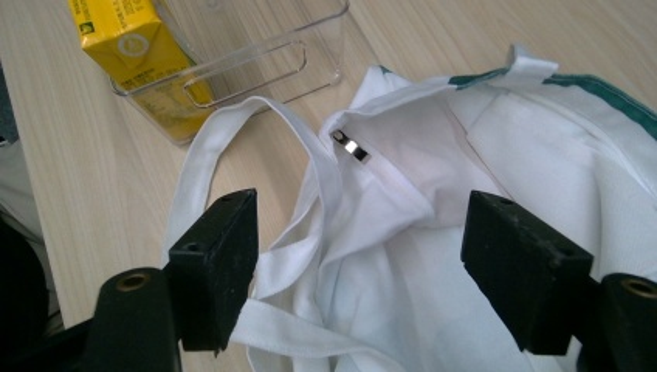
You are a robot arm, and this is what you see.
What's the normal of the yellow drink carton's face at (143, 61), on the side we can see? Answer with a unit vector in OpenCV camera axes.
(0.45, 0.83, -0.32)
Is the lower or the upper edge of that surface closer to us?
upper
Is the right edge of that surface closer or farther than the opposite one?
farther
